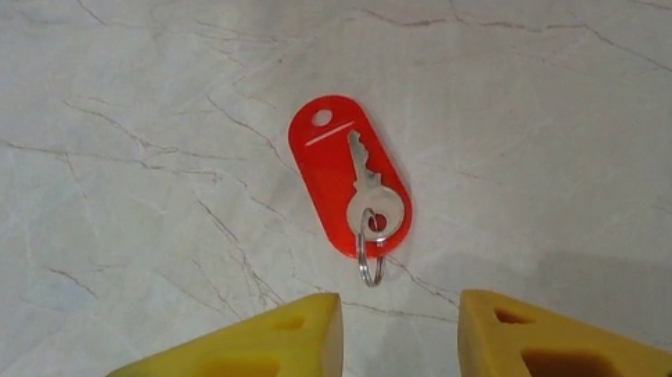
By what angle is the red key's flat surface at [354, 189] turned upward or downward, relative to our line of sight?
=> 24° up
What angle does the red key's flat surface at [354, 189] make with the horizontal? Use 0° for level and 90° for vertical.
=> 0°
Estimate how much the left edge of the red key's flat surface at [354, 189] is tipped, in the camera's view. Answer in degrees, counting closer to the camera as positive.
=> -14
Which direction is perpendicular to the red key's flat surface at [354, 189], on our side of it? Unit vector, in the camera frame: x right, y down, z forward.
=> x=-0.25, y=-0.39, z=-0.88
